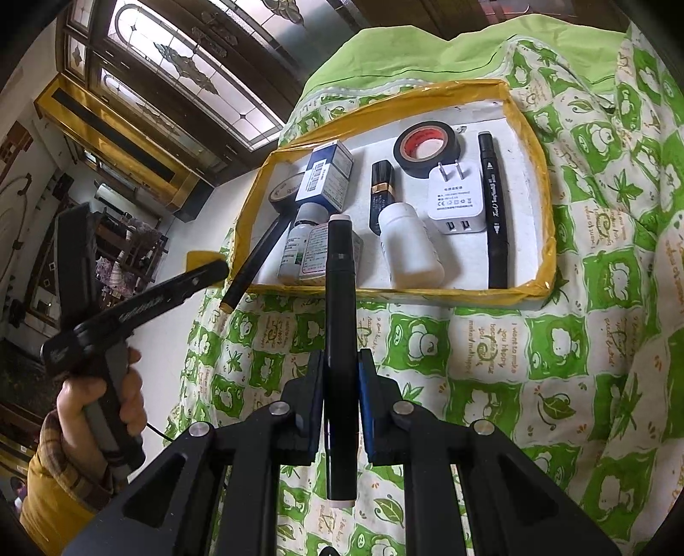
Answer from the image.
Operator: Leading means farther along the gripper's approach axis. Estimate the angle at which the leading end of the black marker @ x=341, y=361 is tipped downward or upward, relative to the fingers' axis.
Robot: 50 degrees upward
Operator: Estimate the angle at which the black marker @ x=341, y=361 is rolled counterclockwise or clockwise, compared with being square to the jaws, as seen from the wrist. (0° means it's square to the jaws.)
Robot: 1 degree counterclockwise
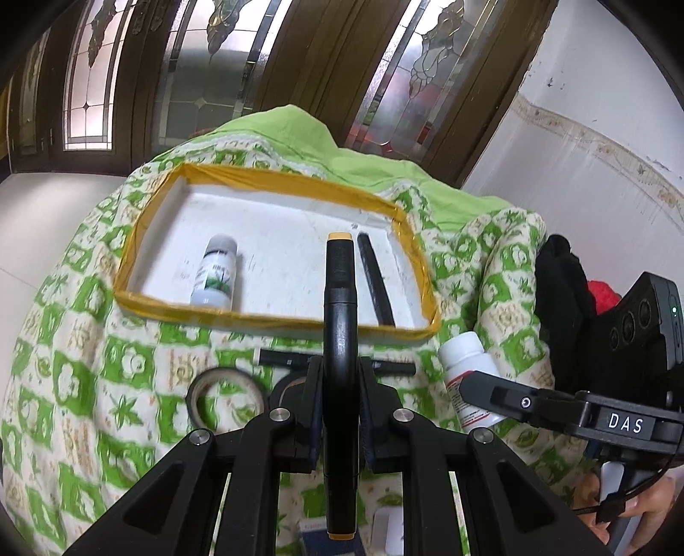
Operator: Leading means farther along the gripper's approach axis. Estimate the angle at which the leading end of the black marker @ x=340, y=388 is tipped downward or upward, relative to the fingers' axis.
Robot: 59 degrees upward
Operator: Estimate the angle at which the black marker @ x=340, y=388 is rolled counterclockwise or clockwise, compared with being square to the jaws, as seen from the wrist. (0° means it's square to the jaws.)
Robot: 1 degree counterclockwise
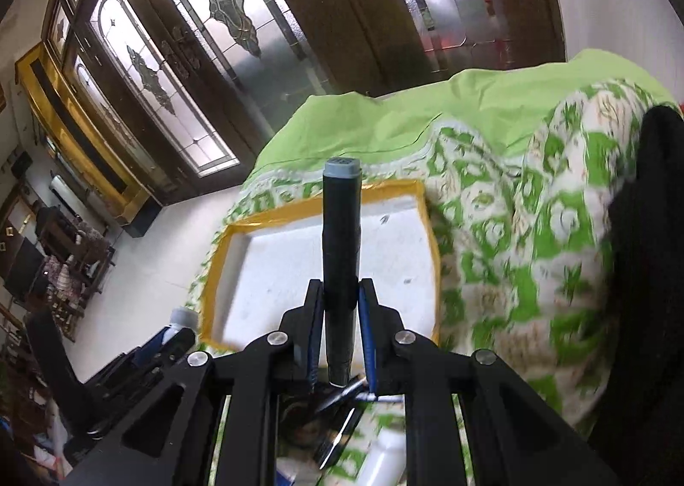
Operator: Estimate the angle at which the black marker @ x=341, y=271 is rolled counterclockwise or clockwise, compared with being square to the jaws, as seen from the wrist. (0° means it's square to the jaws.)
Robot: 1 degree clockwise
